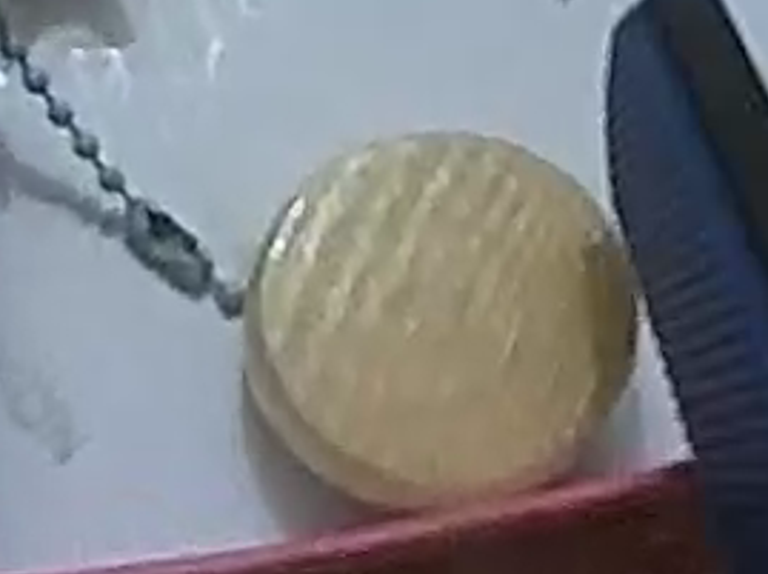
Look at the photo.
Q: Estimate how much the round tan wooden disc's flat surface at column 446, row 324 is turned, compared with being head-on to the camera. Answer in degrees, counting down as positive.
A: -15
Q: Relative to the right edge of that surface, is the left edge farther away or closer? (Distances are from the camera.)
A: closer
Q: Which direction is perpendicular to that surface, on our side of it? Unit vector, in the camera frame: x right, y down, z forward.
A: (0.12, -0.27, -0.96)
